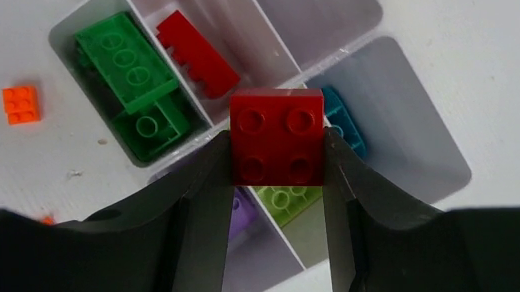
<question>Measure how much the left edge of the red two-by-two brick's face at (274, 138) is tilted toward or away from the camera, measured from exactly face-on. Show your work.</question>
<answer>Normal (right, down, forward): (-0.10, 0.18, -0.98)
Result: away from the camera by 4°</answer>
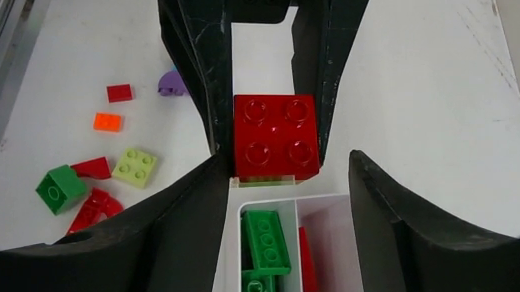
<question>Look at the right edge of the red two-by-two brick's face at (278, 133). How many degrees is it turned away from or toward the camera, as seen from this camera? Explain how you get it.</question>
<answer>Normal (right, down, forward): (0.11, -0.19, -0.97)
Result: away from the camera by 9°</answer>
